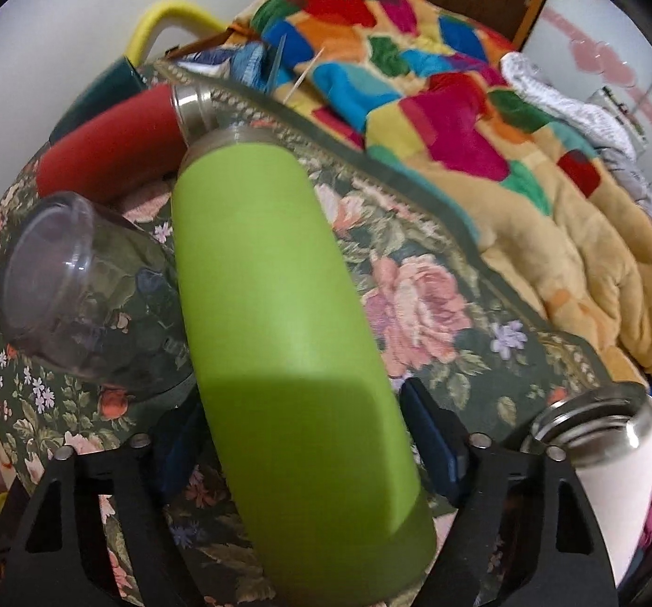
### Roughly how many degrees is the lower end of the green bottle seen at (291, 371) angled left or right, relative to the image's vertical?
18 degrees right.

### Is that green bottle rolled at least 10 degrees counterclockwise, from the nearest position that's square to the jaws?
Yes.

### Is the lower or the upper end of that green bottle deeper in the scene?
The upper end.

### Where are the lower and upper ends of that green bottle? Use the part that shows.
(377, 602) and (222, 129)

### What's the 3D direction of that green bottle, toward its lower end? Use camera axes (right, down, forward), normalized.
[0.33, 0.91, -0.26]

